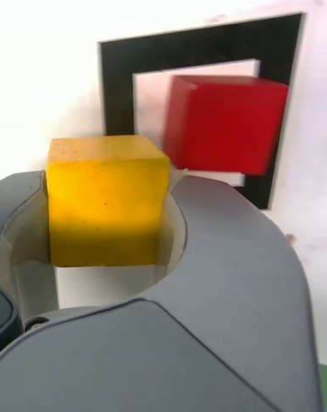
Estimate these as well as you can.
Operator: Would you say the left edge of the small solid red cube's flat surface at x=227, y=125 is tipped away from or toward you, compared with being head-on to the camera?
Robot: Toward
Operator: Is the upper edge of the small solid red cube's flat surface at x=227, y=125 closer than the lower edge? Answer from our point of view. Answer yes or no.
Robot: Yes
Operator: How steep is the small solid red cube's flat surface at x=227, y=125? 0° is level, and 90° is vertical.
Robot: 2 degrees
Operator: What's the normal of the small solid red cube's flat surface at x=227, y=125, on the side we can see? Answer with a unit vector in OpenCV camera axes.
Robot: (0.14, 0.46, -0.88)
